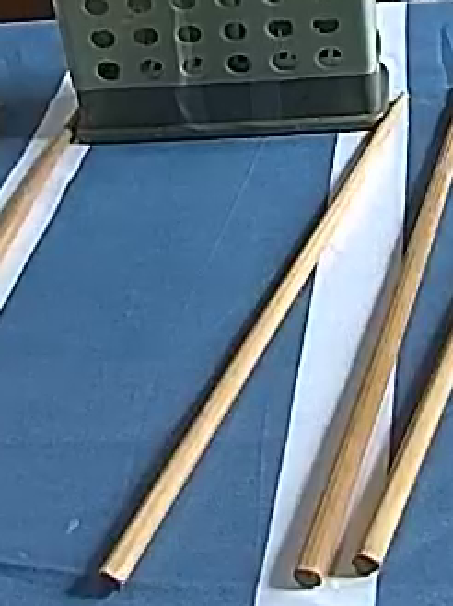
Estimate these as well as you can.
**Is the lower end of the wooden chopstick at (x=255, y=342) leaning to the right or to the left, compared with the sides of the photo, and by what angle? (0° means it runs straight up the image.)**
32 degrees left

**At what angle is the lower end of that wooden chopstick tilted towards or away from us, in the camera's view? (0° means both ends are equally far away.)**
48 degrees towards

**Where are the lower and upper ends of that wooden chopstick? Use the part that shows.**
(x=103, y=583) and (x=405, y=96)

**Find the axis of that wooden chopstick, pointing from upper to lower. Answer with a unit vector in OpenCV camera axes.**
(-0.39, 0.58, -0.71)

